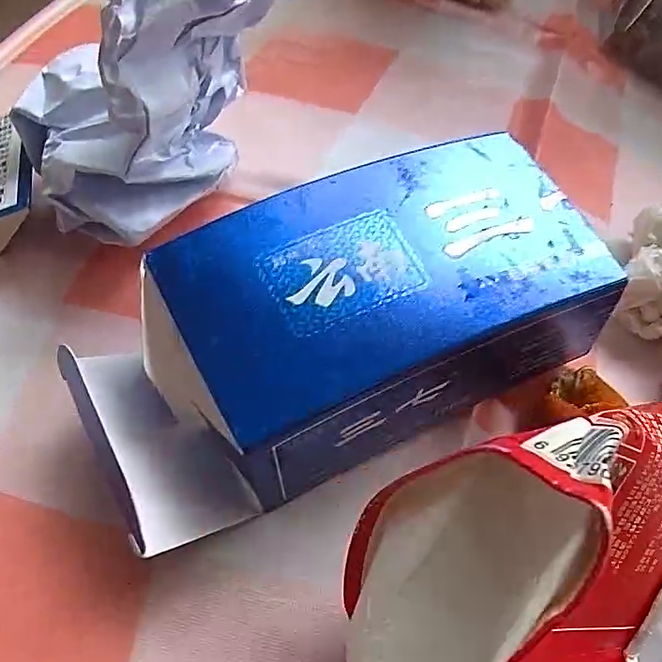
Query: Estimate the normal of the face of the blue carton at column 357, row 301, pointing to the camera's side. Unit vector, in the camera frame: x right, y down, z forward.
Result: x=0.07, y=-0.45, z=-0.89
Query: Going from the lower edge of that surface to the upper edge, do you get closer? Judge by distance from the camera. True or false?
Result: false
